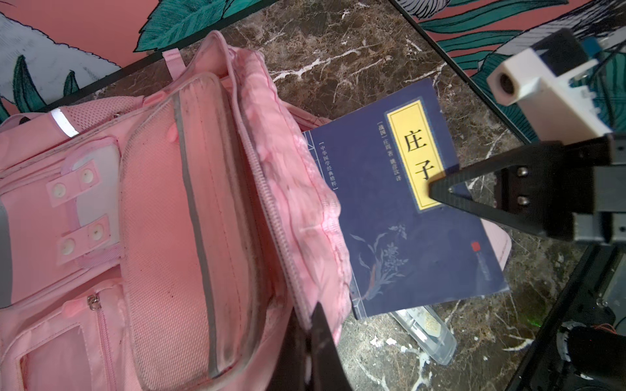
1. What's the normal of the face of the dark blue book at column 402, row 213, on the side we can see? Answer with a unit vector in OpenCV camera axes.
x=-0.23, y=0.00, z=-0.97
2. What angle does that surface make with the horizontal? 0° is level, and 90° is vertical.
27 deg.
